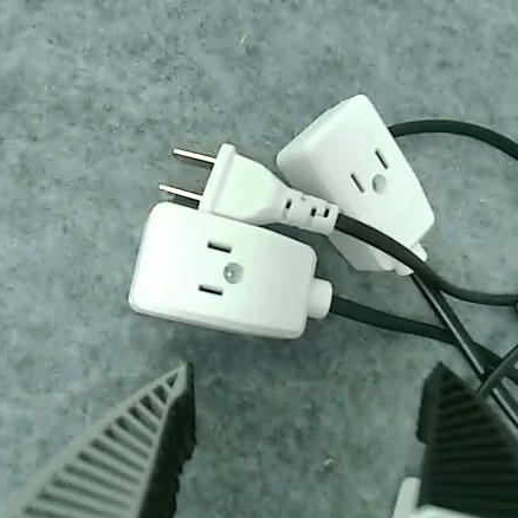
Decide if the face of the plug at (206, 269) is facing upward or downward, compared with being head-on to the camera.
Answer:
Up
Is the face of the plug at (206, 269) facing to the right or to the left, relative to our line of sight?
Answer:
Right
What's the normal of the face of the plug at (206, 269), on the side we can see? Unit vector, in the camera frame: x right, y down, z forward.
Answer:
[0.30, -0.18, -0.94]
